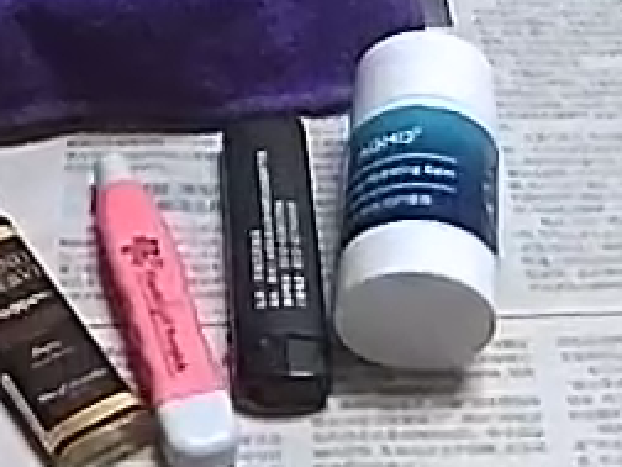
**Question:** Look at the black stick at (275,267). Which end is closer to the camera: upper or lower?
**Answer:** lower

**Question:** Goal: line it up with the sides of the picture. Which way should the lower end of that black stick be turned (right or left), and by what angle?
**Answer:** turn it left by 4°

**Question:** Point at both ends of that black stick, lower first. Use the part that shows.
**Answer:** (286,416) and (264,118)

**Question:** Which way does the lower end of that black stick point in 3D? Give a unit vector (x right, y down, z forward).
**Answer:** x=0.08, y=0.76, z=-0.64

